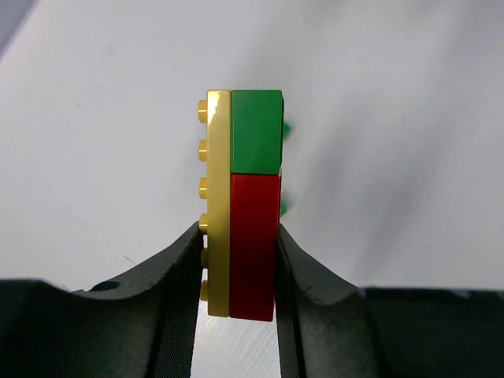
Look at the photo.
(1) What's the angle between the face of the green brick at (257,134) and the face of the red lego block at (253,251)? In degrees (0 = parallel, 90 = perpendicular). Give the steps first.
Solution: Normal (right, down, forward): (-0.03, 0.14, -0.99)
Other normal: (-0.04, 0.18, -0.98)
Result: 2°.
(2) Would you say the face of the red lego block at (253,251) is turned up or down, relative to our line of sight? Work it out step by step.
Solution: Normal (right, down, forward): (-0.04, 0.18, -0.98)
Result: Down.
